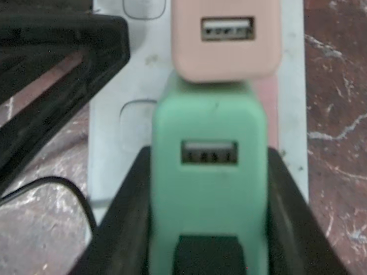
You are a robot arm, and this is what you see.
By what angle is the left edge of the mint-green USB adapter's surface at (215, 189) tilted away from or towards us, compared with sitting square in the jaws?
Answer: towards by 2°
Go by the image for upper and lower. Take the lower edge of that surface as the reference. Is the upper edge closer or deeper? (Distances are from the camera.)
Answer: closer
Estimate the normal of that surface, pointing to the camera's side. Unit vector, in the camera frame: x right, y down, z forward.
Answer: x=-0.04, y=0.31, z=-0.95
